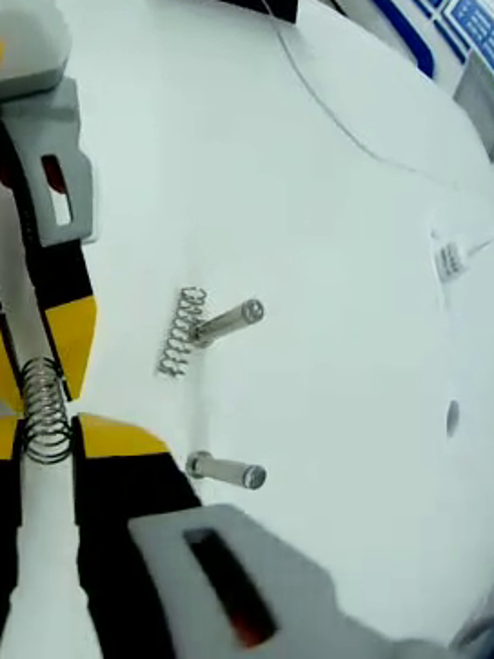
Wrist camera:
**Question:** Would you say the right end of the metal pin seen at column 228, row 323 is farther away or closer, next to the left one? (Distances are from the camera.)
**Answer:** closer

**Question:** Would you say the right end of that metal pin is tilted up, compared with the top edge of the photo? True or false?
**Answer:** true

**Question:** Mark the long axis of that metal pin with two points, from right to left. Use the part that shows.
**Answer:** column 263, row 305 and column 192, row 339

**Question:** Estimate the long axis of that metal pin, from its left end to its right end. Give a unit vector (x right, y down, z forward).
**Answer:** x=0.55, y=-0.21, z=-0.80

